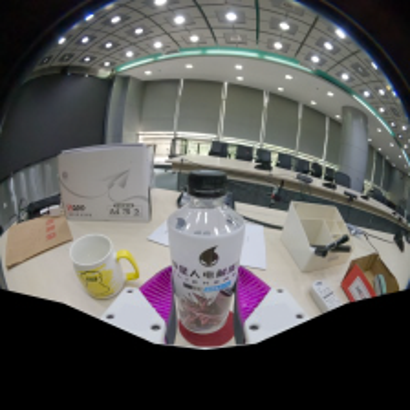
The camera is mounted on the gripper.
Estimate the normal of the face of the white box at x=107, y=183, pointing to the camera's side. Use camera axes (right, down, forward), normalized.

[0.23, 0.44, -0.87]

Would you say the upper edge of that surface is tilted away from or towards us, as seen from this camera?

towards

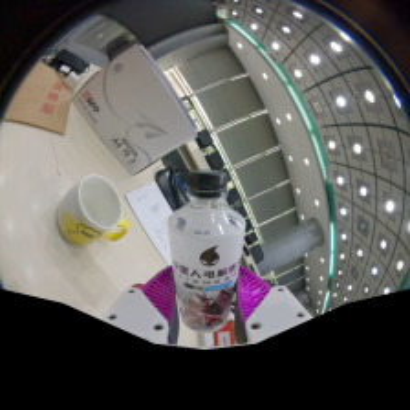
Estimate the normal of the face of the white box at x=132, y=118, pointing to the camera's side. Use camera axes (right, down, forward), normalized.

[0.10, 0.70, -0.71]

